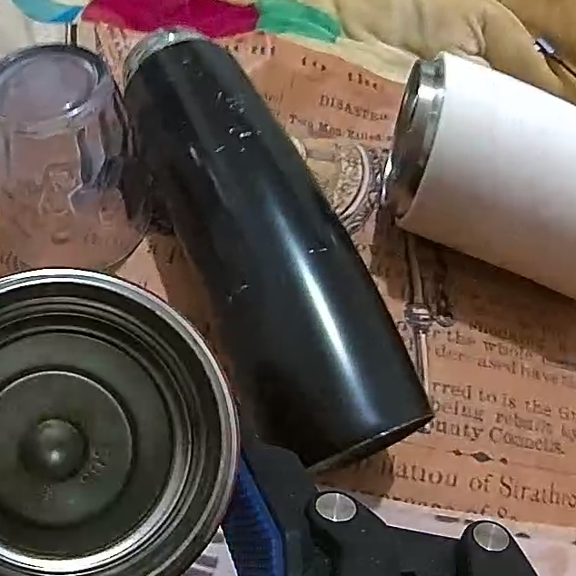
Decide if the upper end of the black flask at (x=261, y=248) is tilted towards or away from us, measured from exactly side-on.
Away.
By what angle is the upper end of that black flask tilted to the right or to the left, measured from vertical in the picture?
27 deg left.
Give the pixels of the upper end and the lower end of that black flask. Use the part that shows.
(x=144, y=42) and (x=355, y=464)
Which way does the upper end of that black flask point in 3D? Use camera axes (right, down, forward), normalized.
(-0.41, -0.81, 0.41)
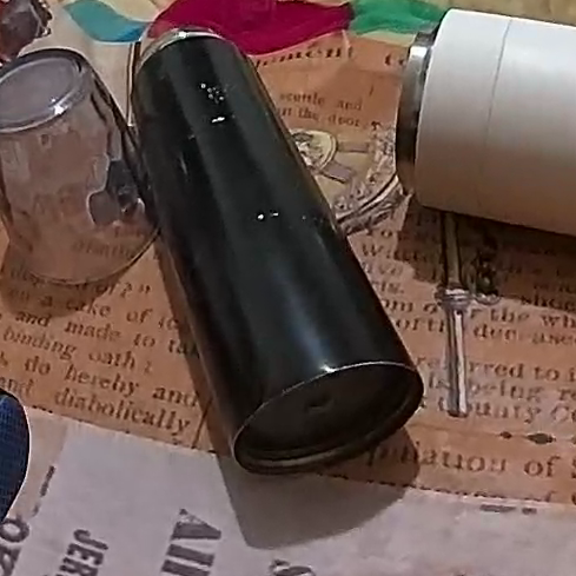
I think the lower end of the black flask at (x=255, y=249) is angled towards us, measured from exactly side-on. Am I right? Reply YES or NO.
YES
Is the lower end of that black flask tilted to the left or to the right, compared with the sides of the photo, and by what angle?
21 deg right.
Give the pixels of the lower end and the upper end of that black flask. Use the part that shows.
(x=342, y=463) and (x=174, y=33)
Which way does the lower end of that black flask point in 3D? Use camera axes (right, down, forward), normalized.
(0.31, 0.74, -0.59)
